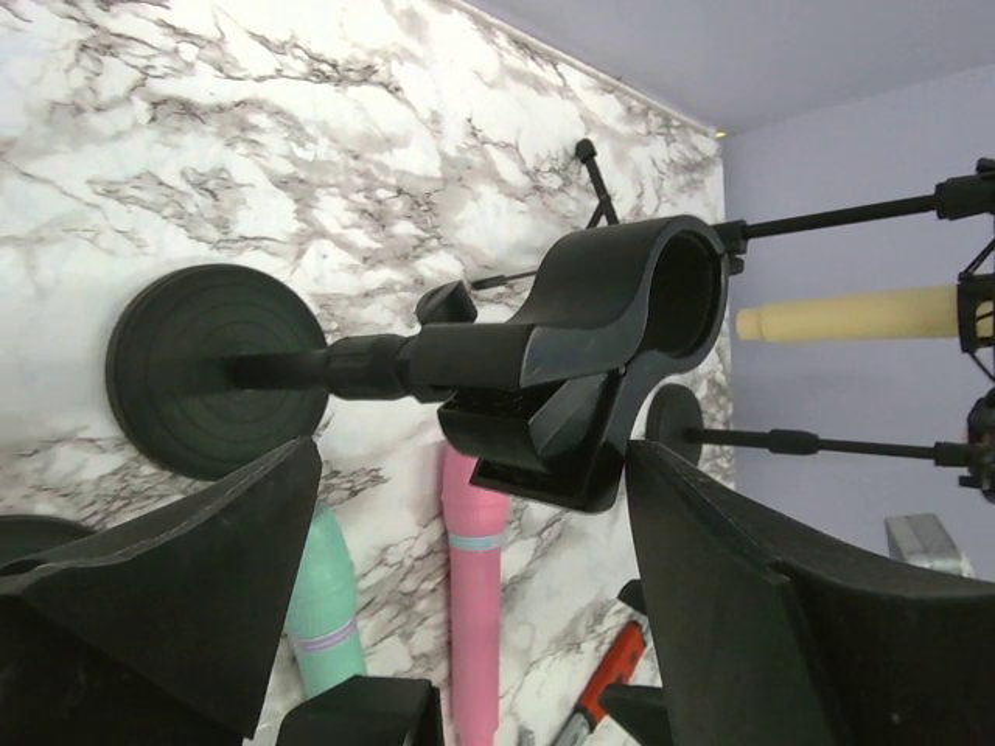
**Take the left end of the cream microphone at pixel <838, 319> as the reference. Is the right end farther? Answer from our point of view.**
no

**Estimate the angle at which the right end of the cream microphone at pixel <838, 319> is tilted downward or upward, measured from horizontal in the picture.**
upward by 5°

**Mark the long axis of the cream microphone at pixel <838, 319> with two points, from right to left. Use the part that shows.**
<957, 308> and <736, 328>

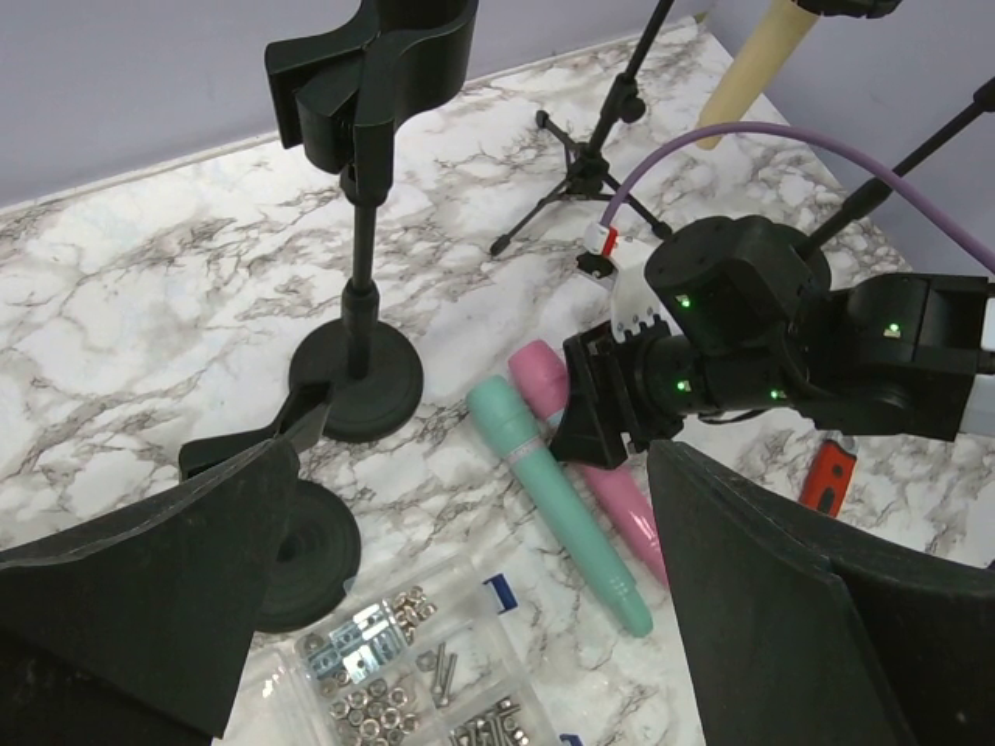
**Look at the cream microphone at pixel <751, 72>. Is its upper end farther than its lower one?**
no

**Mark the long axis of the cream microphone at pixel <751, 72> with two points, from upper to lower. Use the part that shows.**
<805, 5> and <704, 131>

